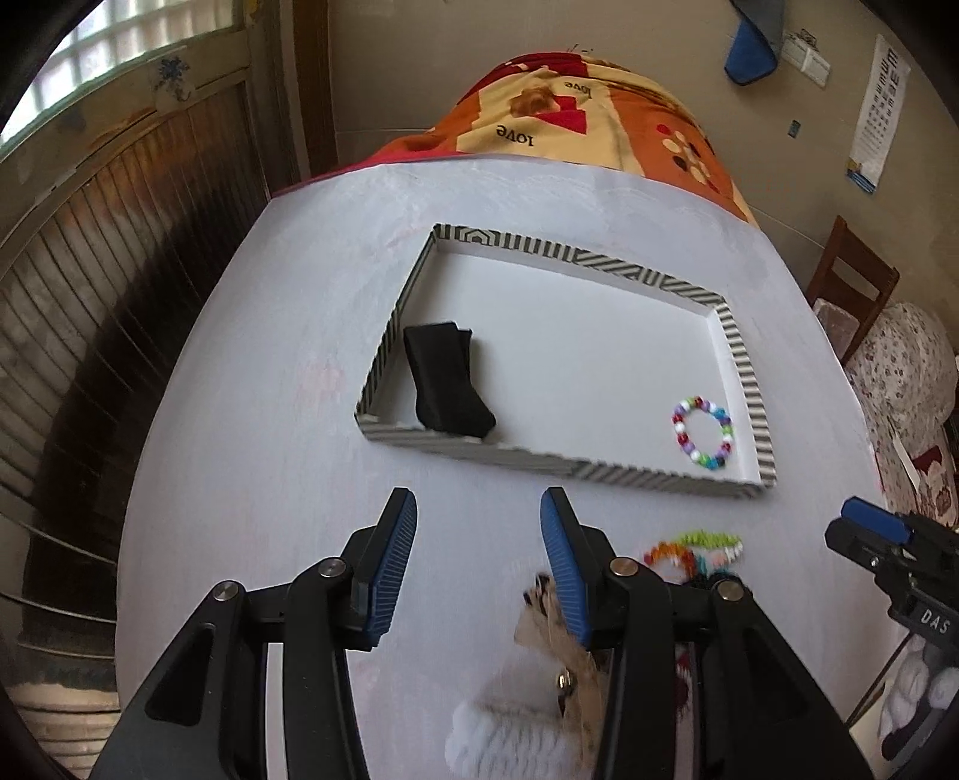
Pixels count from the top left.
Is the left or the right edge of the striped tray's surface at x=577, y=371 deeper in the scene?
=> the right edge
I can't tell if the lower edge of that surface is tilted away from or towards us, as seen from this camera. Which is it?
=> towards us
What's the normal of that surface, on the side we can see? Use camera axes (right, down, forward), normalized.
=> x=0.10, y=-0.54, z=-0.84
